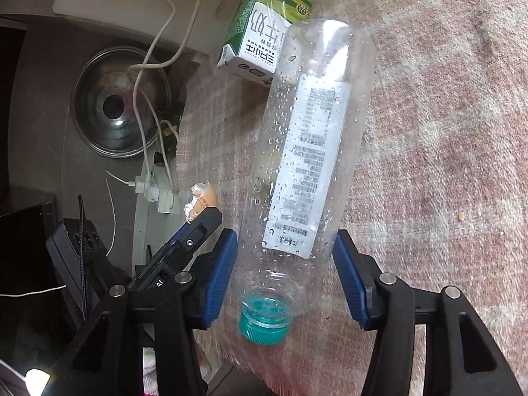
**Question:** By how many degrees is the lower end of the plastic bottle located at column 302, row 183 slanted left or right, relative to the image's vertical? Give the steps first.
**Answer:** Ends: lower column 258, row 343; upper column 338, row 20
Result: left by 14 deg

